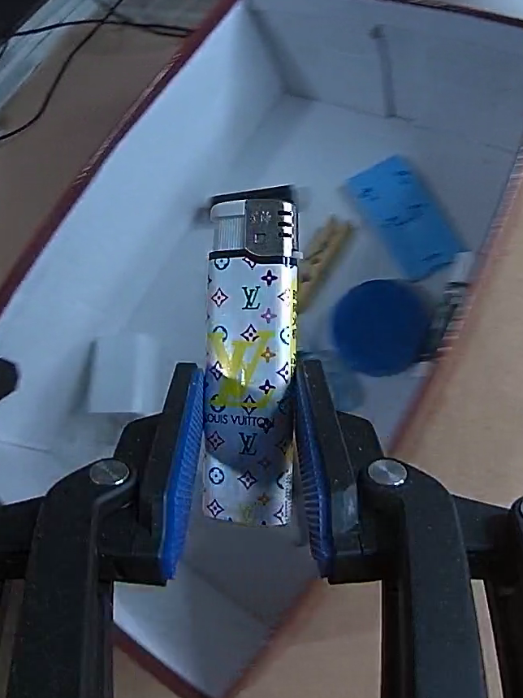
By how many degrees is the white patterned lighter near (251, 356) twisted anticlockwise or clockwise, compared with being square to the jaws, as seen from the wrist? 4° clockwise.
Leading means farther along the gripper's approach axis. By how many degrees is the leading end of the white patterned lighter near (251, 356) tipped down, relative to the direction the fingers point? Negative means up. -62
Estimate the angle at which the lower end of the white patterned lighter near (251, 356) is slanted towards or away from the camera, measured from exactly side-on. 1° towards.
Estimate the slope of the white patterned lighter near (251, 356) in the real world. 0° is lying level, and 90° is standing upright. 14°.
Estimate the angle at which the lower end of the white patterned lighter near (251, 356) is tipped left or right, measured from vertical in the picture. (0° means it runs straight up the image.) 3° left.
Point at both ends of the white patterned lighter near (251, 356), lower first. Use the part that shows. (241, 525) and (260, 187)
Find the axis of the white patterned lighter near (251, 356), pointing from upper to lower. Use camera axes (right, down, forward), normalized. (-0.05, 1.00, -0.04)
